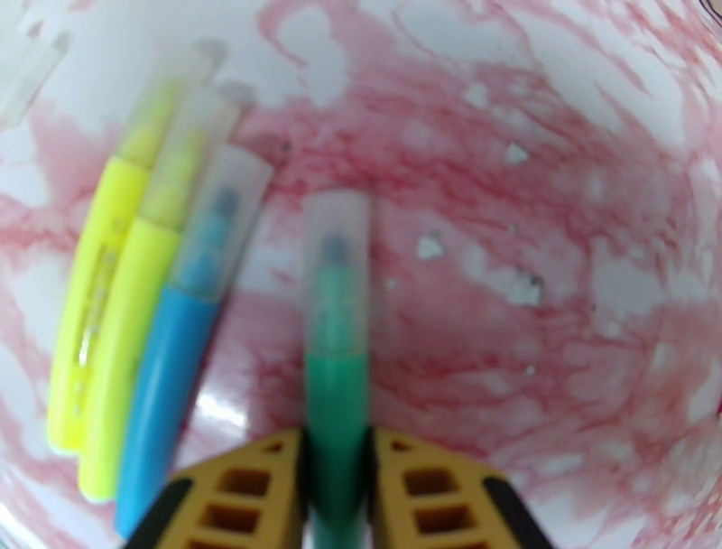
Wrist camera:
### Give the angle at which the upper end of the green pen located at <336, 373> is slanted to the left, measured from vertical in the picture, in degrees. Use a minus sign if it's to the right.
1

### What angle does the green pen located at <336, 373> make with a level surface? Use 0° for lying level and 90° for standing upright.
6°

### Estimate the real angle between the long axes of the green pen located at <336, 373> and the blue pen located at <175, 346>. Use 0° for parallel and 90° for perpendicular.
23°

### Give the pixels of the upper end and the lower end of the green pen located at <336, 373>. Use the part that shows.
<334, 190> and <339, 548>

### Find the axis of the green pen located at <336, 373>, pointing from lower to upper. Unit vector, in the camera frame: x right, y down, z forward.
x=-0.01, y=-1.00, z=0.07

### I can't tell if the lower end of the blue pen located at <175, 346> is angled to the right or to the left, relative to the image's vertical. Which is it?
to the left

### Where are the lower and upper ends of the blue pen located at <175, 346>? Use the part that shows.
<132, 538> and <251, 152>

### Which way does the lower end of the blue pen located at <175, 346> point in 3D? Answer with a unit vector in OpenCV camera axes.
x=-0.37, y=0.93, z=-0.03

